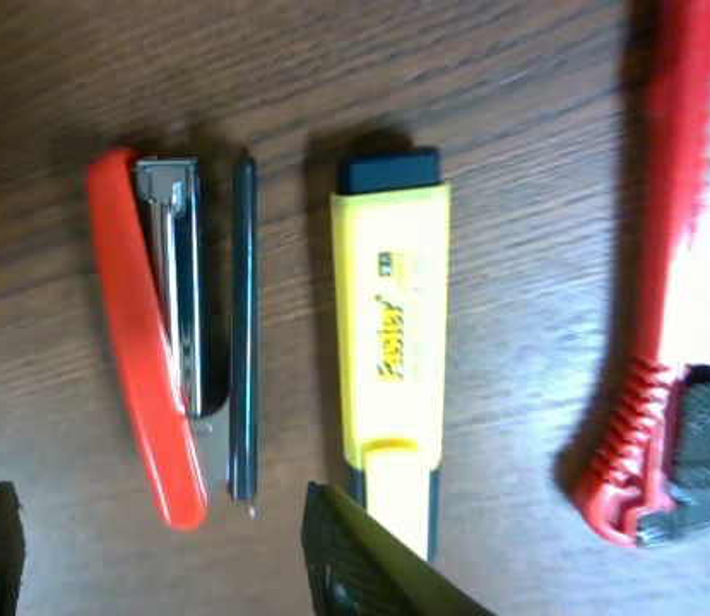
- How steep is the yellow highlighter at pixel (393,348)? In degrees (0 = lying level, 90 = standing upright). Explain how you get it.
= Ends: upper (389,152); lower (395,554)
Axis, lower to upper (right, down, forward): x=-0.03, y=-0.94, z=-0.34
Up: x=0.14, y=0.34, z=-0.93
Result: 0°
